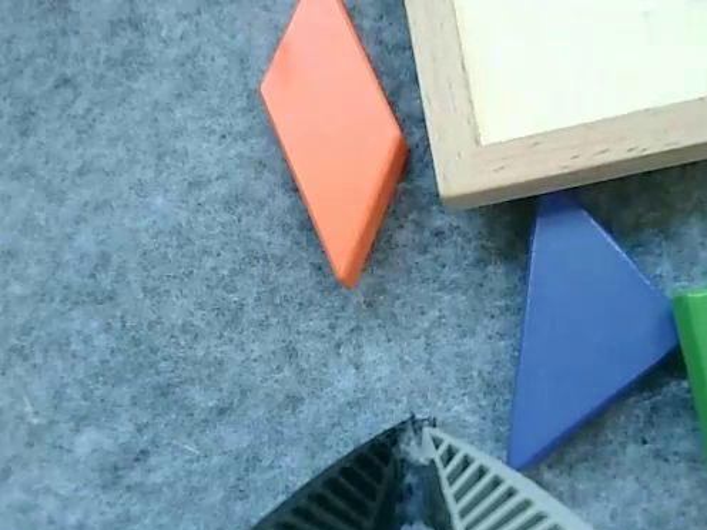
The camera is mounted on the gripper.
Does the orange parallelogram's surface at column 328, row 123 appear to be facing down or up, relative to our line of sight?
up
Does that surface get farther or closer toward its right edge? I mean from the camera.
closer
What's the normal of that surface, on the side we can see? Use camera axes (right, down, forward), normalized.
(-0.53, -0.21, -0.82)
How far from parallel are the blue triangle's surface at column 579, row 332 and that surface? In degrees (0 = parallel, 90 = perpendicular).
10 degrees
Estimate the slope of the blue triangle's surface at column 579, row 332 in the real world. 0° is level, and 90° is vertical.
2 degrees
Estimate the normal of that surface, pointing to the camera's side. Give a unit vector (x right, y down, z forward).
(-0.37, -0.22, -0.90)
